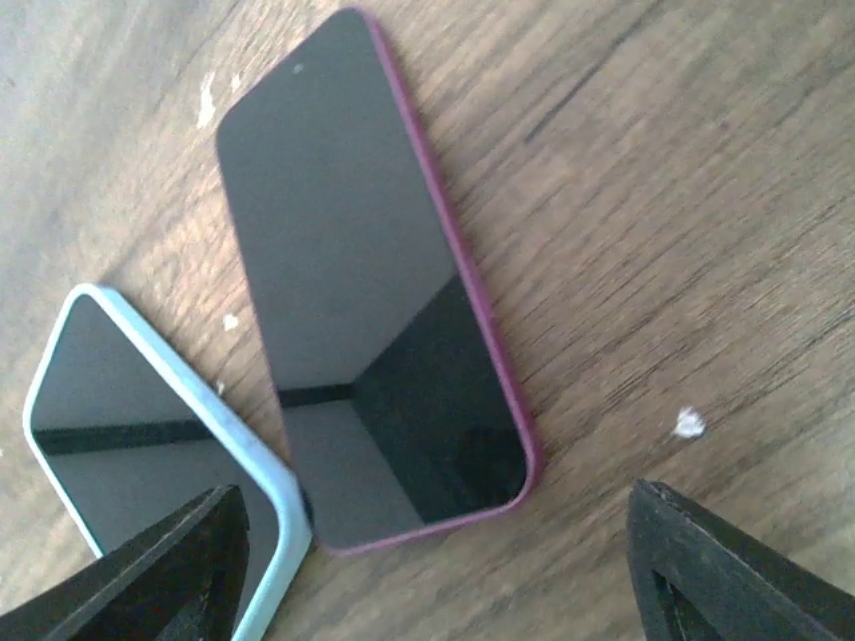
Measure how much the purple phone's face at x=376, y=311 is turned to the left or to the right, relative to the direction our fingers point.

To the left by 33 degrees.

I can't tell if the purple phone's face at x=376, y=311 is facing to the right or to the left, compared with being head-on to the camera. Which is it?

To the left.

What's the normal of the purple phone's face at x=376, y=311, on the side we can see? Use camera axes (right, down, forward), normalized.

x=-0.51, y=-0.07, z=-0.86

